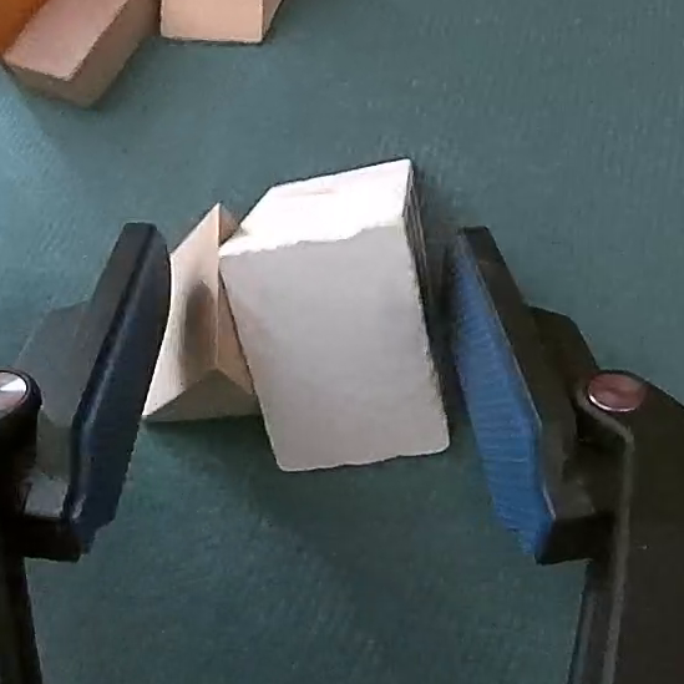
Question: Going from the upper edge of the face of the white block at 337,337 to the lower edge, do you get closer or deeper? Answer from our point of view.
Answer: Deeper

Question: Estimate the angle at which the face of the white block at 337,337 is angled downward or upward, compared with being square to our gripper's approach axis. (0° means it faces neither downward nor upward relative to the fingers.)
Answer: 1 degree downward

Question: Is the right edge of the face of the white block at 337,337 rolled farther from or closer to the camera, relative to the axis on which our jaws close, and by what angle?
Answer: 3 degrees closer to the camera

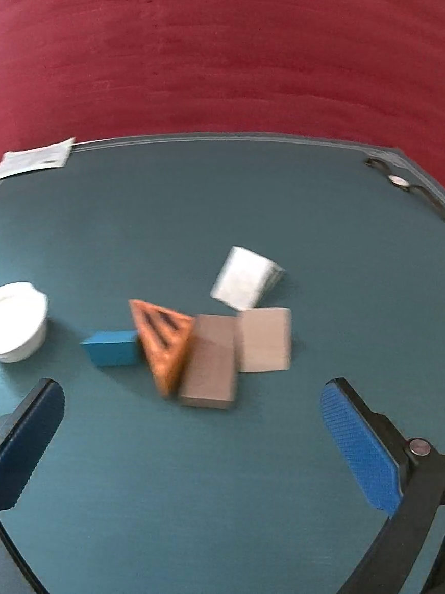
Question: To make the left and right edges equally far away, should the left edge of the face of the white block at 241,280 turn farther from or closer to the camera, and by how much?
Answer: Turn it 17 degrees closer to the camera

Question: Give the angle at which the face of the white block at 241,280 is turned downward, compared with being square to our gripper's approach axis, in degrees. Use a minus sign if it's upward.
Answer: -19

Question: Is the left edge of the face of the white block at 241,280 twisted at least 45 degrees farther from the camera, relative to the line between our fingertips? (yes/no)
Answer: No

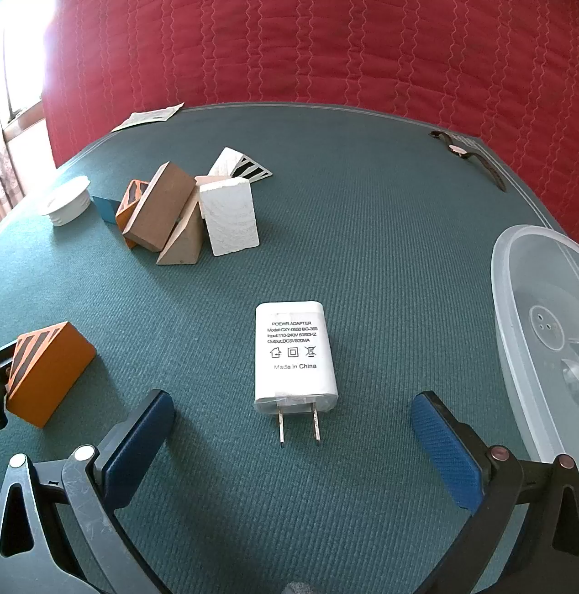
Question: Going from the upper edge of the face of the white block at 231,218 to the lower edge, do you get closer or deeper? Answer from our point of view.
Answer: Deeper

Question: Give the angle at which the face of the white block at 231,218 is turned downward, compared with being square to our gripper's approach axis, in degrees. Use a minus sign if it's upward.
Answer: 15

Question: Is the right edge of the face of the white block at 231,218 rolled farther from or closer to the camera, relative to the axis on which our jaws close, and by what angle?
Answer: 17 degrees farther from the camera

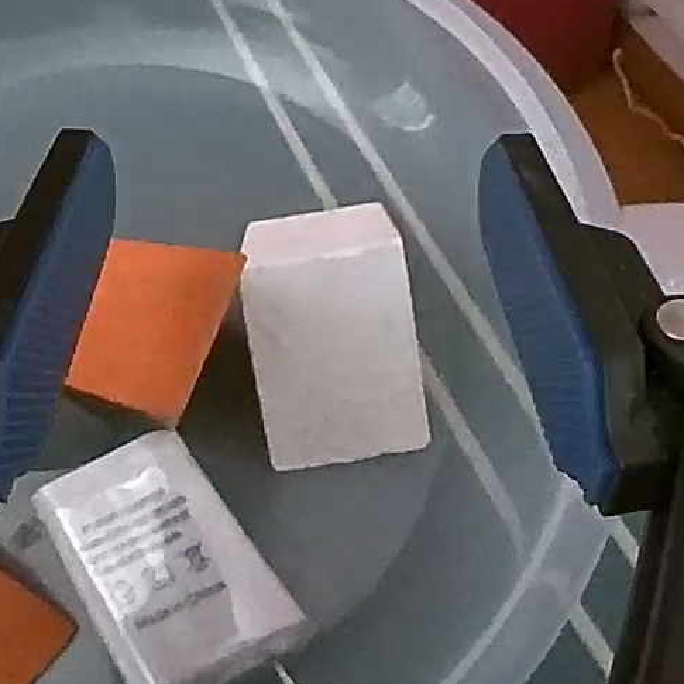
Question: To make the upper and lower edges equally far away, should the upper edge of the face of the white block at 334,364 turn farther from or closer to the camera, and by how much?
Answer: Turn it 26 degrees farther from the camera

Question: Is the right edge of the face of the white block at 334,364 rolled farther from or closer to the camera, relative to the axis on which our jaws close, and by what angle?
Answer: 1 degree closer to the camera

